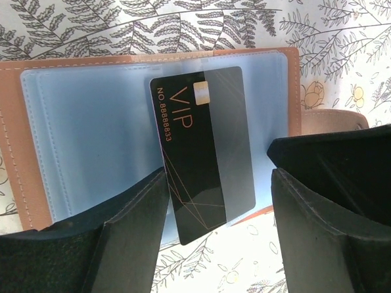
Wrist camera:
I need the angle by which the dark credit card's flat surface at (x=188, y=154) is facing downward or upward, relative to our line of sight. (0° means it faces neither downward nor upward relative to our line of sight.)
12 deg downward

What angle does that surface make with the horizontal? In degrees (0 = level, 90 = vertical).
11 deg

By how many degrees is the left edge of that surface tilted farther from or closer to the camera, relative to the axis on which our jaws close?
37 deg closer to the camera

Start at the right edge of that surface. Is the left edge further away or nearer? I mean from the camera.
nearer

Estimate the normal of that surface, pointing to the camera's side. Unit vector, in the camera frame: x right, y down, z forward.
x=0.51, y=0.16, z=-0.84

